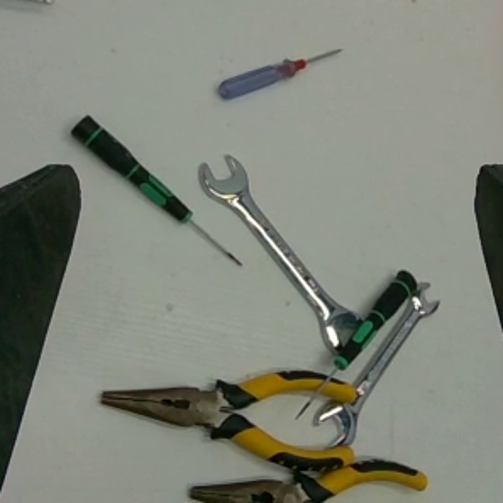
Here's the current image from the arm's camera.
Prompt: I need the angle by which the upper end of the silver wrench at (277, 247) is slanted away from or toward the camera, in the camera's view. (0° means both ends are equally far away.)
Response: 5 deg toward the camera

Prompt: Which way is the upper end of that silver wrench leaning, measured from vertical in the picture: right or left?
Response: left

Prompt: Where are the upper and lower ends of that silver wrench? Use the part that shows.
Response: (208, 159) and (349, 339)

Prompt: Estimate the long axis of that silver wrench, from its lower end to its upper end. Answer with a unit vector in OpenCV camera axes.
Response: (-0.62, -0.78, -0.07)

